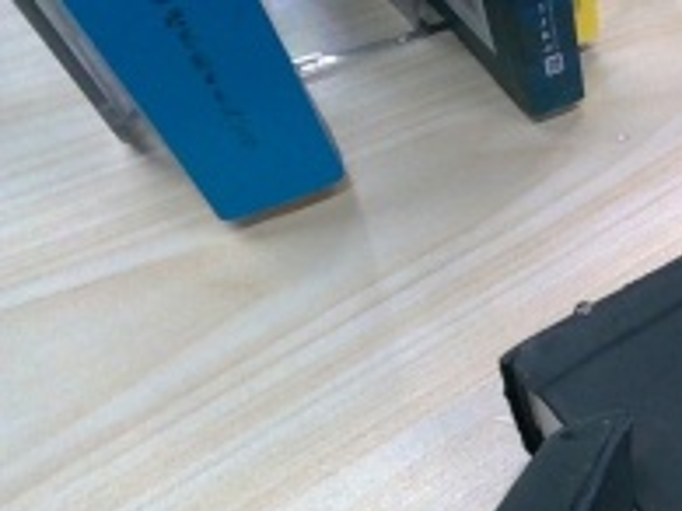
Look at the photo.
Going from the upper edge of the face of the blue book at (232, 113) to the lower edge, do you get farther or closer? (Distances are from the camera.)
Farther
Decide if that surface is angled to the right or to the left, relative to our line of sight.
To the right
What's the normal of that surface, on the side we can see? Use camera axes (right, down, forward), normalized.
[0.27, 0.60, -0.75]
